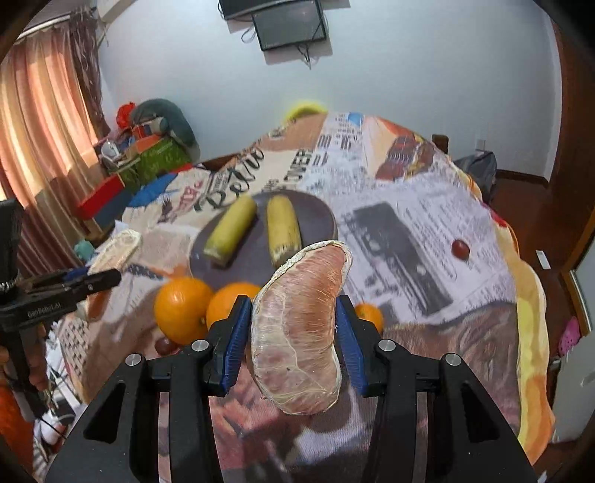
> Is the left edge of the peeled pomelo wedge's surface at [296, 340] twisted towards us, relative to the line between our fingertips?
yep
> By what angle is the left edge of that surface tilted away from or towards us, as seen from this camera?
16 degrees towards
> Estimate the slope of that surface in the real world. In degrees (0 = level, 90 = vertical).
30 degrees
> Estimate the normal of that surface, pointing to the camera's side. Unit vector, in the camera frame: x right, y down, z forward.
x=0.27, y=-0.51, z=-0.82
